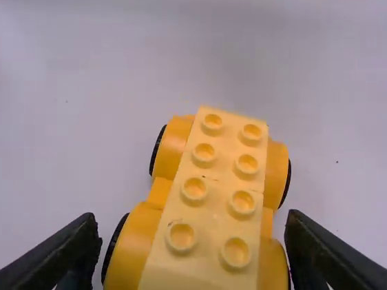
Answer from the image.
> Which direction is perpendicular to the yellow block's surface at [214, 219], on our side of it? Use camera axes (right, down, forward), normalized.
x=0.13, y=-0.63, z=-0.77
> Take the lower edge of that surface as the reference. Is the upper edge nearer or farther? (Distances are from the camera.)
farther
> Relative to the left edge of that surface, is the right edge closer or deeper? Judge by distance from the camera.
deeper
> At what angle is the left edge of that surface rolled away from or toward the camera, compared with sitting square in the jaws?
8 degrees toward
